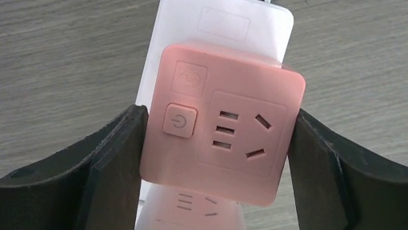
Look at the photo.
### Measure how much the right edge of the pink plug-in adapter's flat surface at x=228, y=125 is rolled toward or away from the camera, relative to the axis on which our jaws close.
0 degrees

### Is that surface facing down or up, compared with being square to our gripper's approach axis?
up

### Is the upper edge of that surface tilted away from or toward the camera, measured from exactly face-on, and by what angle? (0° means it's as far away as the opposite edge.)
toward by 20 degrees

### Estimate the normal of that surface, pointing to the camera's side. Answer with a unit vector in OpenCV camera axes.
[-0.04, 0.31, -0.95]

